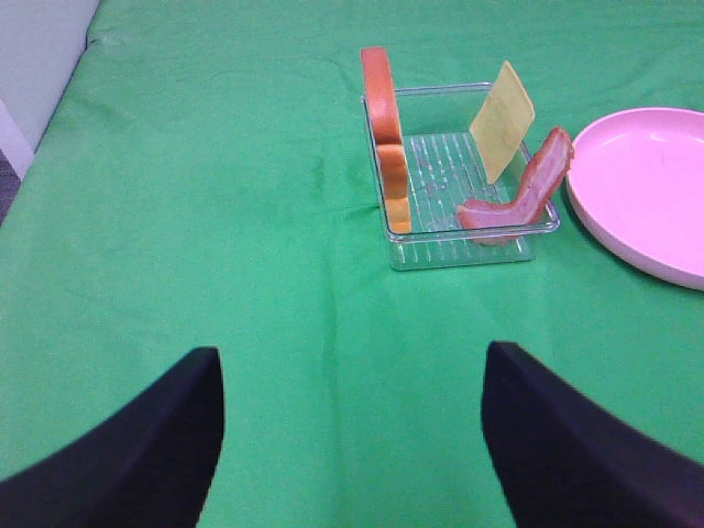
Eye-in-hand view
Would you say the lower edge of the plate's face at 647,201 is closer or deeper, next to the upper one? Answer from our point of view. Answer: closer
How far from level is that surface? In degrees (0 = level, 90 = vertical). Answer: 1°
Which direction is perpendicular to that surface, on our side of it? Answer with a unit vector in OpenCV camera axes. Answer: [0.00, -0.61, -0.79]
